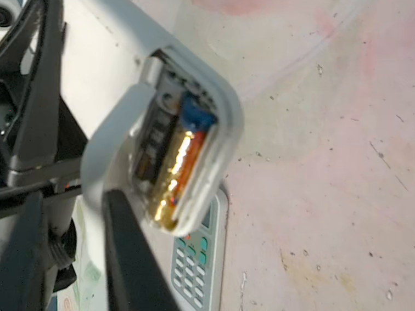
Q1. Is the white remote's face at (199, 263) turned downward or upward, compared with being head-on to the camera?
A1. downward

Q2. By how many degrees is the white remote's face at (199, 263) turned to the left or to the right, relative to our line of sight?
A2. 46° to the left

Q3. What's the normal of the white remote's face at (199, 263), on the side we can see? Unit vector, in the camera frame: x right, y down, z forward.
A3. [-0.68, 0.10, -0.73]

